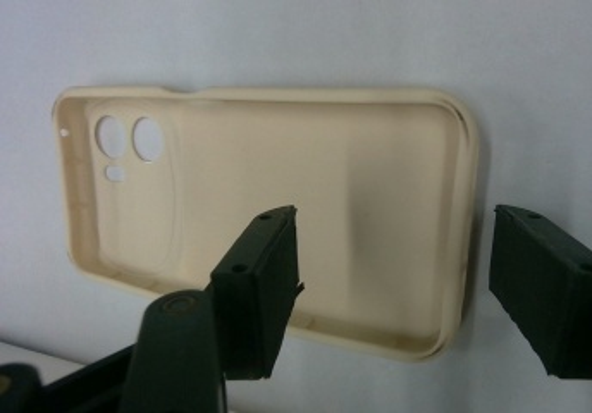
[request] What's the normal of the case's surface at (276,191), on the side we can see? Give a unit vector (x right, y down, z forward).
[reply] (-0.51, 0.18, -0.84)
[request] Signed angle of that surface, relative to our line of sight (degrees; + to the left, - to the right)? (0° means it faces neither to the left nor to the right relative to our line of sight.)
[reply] 34
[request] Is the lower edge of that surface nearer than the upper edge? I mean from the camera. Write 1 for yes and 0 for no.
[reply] 0
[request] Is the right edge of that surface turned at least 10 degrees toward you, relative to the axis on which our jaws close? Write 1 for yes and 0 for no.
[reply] 1
